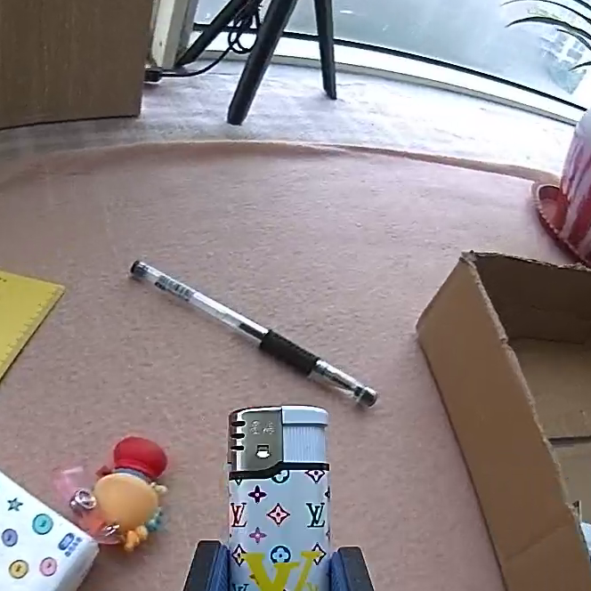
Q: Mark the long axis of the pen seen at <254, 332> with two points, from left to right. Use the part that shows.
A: <132, 264> and <375, 403>
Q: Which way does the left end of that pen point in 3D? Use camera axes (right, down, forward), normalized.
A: x=-0.86, y=-0.49, z=0.13
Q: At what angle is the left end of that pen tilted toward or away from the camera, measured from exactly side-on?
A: 10° away
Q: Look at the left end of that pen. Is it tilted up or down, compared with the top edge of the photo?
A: up
